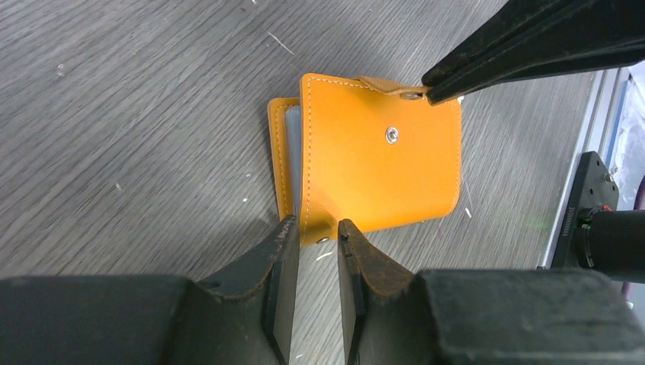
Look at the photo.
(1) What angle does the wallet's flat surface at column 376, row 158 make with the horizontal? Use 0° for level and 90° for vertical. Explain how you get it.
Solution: Normal (right, down, forward): x=0.48, y=0.05, z=-0.88
Up: x=0.51, y=-0.13, z=-0.85
Result: 11 degrees
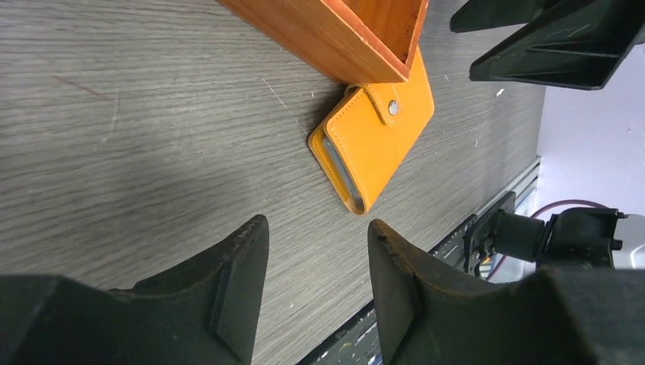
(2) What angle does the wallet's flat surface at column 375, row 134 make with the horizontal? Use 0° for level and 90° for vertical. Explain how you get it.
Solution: Normal (right, down, forward): x=0.71, y=0.15, z=-0.69
Up: x=0.72, y=0.18, z=-0.67
Result: 2 degrees
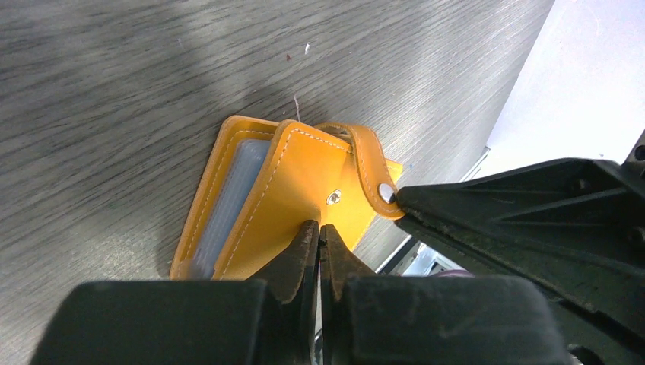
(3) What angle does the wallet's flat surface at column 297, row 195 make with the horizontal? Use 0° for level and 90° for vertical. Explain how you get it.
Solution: Normal (right, down, forward): x=0.72, y=0.48, z=-0.51
Up: x=0.72, y=0.51, z=-0.47
Result: 3 degrees
